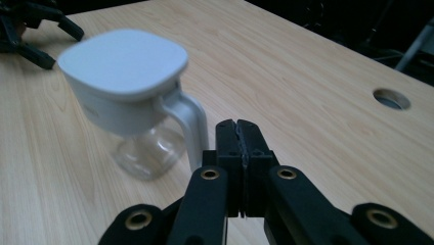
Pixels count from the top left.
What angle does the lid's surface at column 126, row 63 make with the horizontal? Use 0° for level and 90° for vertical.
2 degrees
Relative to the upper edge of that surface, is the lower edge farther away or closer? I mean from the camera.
closer
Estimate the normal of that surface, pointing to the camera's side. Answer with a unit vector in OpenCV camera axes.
x=0.06, y=-0.68, z=-0.73
